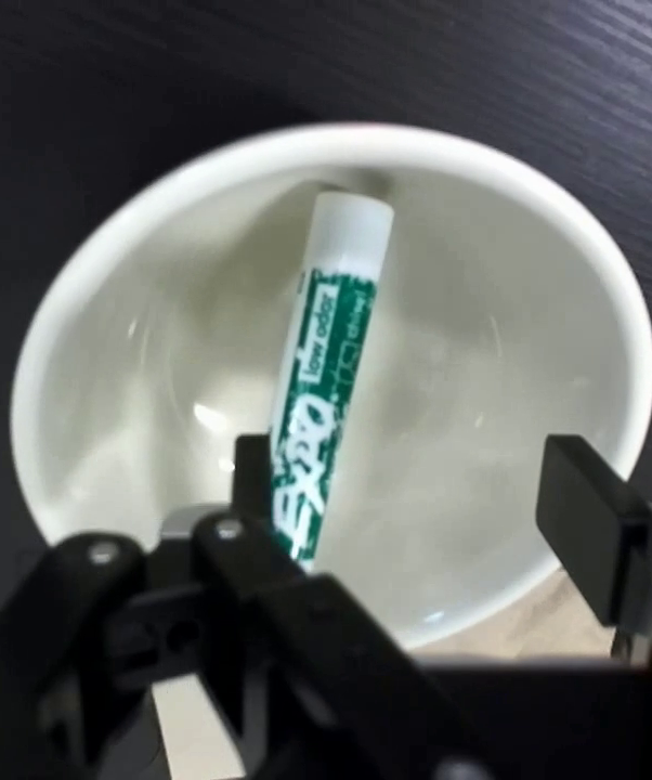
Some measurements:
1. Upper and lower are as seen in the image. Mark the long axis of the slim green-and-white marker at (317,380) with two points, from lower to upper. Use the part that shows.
(285,563) and (350,193)
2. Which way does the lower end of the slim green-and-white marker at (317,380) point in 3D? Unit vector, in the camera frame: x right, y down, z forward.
[-0.17, 0.98, 0.06]
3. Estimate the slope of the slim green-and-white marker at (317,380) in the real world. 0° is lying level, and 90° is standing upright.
26 deg
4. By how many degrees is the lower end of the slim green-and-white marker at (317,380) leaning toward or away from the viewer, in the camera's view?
Away by 3 deg
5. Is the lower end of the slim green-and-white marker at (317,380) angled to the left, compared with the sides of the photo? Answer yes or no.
Yes
